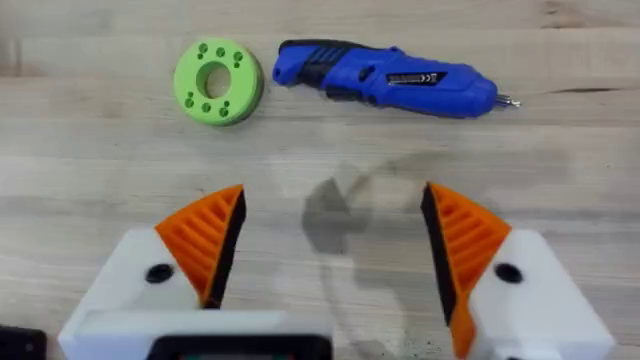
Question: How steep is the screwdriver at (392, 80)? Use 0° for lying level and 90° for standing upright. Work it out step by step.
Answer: Ends: left (274, 56); right (520, 105)
Axis, right to left (right, down, forward): x=-0.95, y=-0.24, z=0.18
Up: x=-0.16, y=0.01, z=-0.99
Result: 2°

